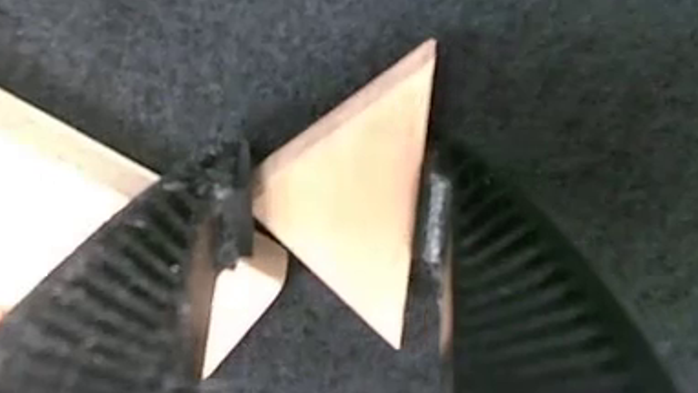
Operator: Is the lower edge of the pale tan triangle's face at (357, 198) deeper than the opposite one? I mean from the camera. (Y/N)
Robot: Y
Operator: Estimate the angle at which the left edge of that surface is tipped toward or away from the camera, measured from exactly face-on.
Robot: toward by 2 degrees
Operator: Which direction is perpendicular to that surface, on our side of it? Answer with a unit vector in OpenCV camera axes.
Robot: (0.02, 0.56, -0.82)
